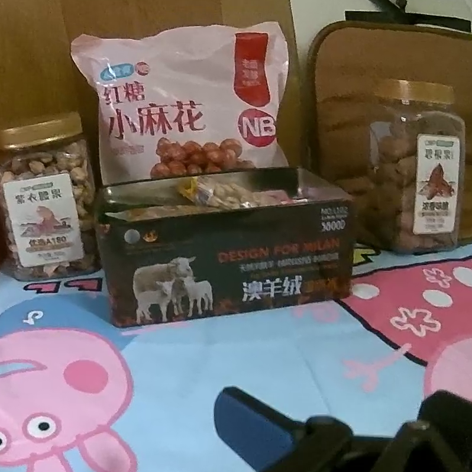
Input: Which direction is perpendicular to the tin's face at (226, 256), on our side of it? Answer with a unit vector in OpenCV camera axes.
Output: (0.25, 0.32, -0.91)
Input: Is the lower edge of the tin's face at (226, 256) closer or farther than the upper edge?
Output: farther
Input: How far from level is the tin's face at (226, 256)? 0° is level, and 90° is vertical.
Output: 86 deg
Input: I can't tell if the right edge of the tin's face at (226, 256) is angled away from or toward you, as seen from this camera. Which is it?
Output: away
